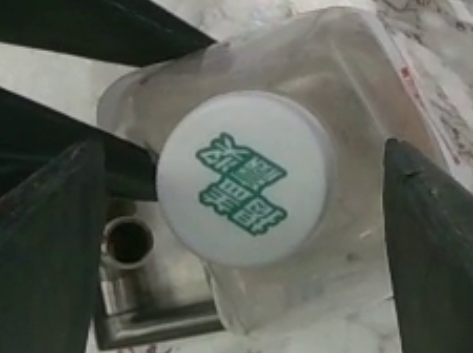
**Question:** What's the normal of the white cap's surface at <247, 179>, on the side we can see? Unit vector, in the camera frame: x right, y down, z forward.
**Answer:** x=-0.12, y=0.12, z=-0.99

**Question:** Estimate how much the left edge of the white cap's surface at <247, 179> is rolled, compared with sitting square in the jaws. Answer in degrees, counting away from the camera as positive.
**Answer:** 4

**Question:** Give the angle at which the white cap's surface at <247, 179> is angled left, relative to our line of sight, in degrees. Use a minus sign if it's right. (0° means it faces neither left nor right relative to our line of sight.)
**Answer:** 6

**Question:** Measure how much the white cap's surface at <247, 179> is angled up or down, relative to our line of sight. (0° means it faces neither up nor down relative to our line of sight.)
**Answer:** 7° down.

